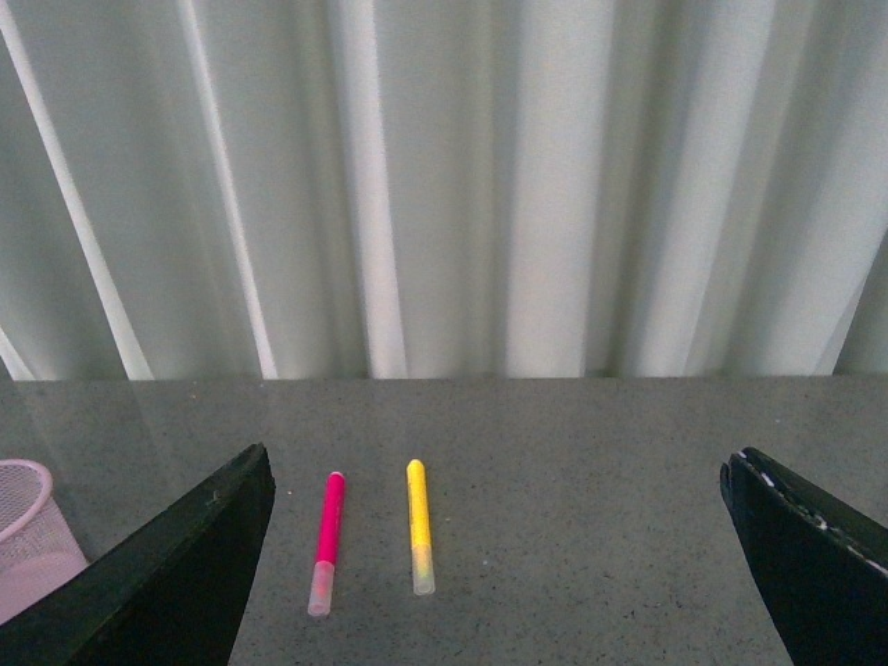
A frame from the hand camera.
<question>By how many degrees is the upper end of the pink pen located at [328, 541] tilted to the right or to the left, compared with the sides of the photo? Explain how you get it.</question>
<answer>Ends: upper [337, 472]; lower [318, 616]
Result: 8 deg right</answer>
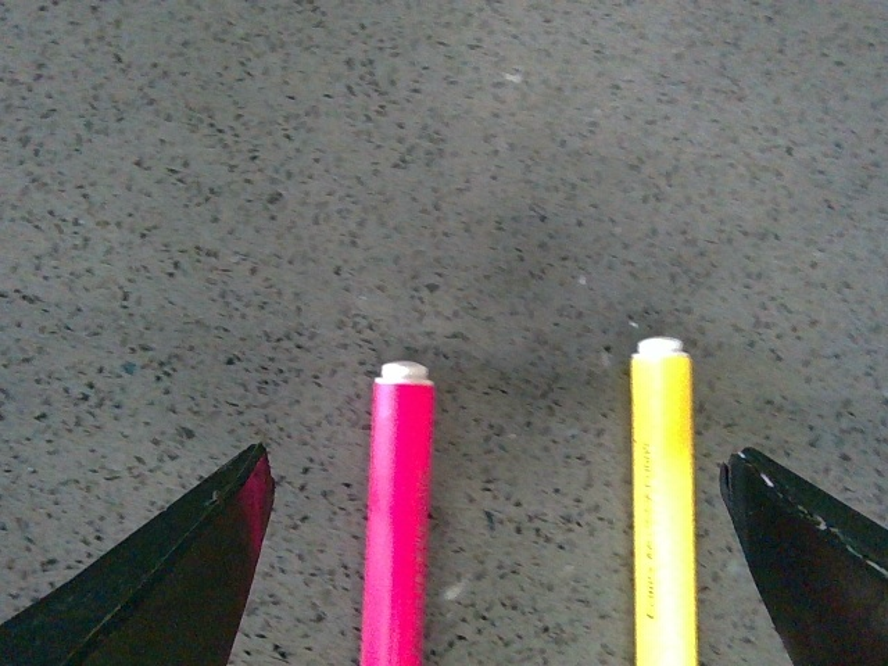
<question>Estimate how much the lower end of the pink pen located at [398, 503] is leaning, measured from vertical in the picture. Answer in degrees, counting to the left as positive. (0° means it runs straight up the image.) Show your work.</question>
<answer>Ends: lower [391, 665]; upper [405, 362]
Result: 3</answer>
